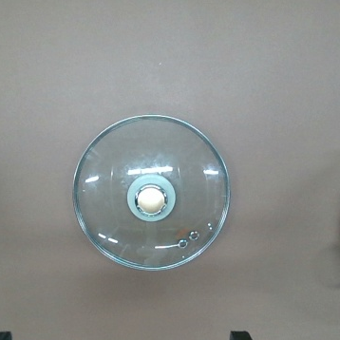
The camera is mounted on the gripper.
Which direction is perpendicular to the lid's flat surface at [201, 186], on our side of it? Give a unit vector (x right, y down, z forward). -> [0.03, 0.06, -1.00]
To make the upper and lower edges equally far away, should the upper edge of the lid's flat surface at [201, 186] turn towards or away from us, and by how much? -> turn it 6° away from us
